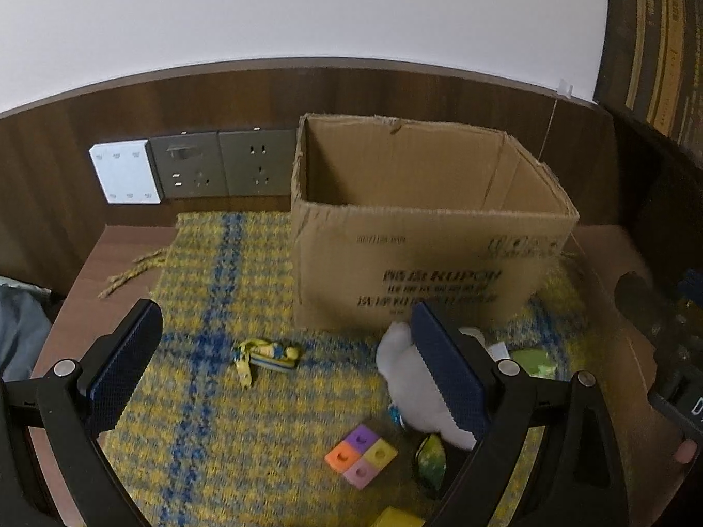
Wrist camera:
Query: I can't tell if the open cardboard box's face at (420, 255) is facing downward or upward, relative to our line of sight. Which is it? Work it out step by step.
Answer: Normal (right, down, forward): [0.04, 0.75, -0.66]
Result: down
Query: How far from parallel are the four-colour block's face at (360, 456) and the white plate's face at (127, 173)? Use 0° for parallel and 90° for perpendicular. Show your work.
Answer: Normal (right, down, forward): [0.06, -0.67, -0.74]
Other normal: [0.10, 0.74, -0.67]
Result: 89 deg
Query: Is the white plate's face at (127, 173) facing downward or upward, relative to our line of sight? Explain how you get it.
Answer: Normal (right, down, forward): [0.10, 0.74, -0.67]
Result: down
